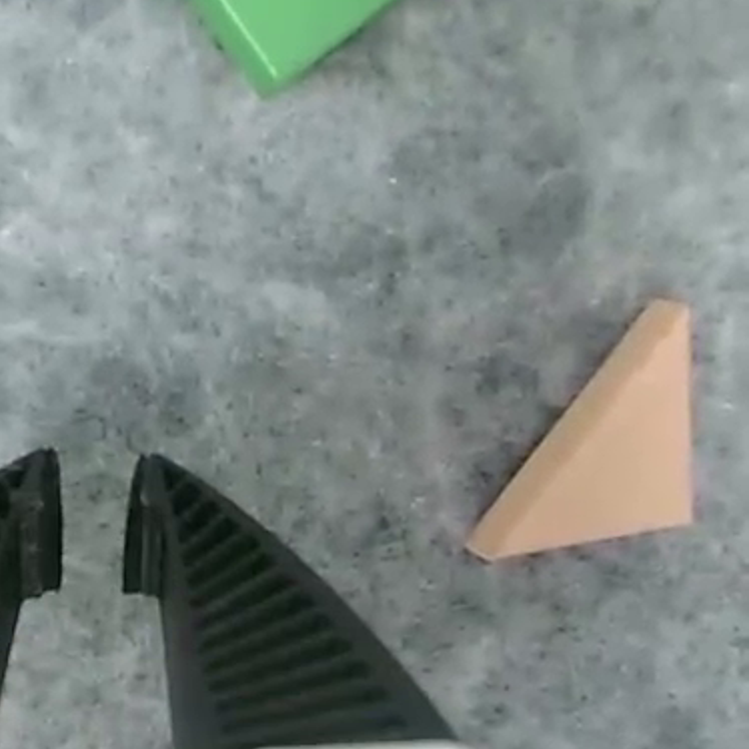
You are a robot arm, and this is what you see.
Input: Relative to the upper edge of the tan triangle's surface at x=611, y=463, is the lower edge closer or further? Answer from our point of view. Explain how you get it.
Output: Normal (right, down, forward): [0.38, 0.15, -0.91]
Result: further
